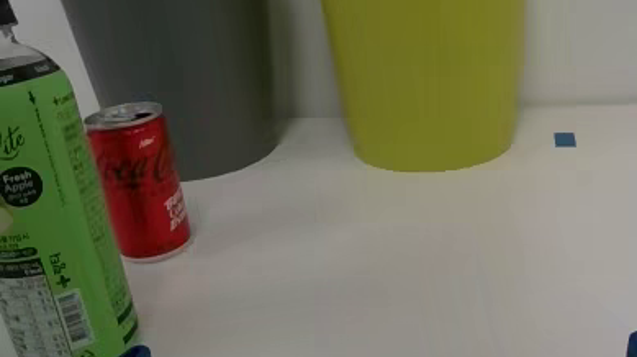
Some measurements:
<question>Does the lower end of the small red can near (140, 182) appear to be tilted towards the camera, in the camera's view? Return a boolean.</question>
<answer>false</answer>
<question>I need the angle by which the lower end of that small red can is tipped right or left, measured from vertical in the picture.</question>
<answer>right by 13°</answer>
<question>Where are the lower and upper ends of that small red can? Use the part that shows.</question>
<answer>(158, 259) and (121, 104)</answer>
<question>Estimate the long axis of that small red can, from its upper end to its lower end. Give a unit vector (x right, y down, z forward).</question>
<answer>x=0.10, y=0.91, z=0.39</answer>
